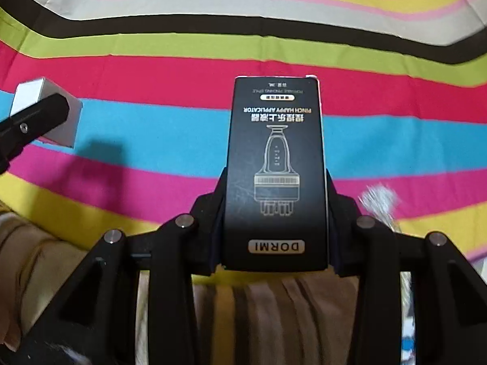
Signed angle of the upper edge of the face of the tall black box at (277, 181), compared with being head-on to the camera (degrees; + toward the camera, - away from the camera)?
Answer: -10
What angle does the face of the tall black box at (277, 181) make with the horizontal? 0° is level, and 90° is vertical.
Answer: 11 degrees
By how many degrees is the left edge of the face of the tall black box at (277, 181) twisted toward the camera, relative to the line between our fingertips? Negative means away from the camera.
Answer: 0
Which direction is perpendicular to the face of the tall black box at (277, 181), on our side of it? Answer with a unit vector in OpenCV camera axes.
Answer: (-0.12, -0.16, -0.98)
